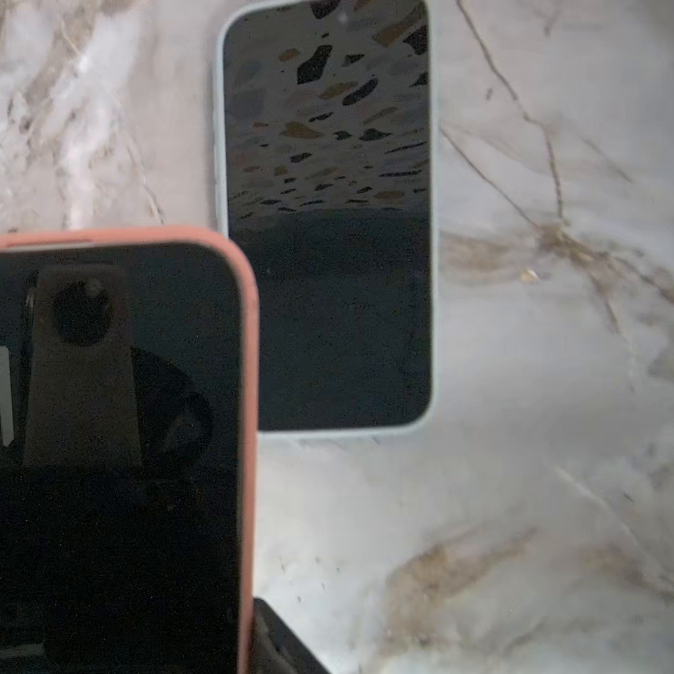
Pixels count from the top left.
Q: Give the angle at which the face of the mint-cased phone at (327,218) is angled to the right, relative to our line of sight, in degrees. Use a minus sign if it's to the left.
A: 23
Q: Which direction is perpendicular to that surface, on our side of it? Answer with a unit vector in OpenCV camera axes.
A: x=0.42, y=-0.03, z=-0.91
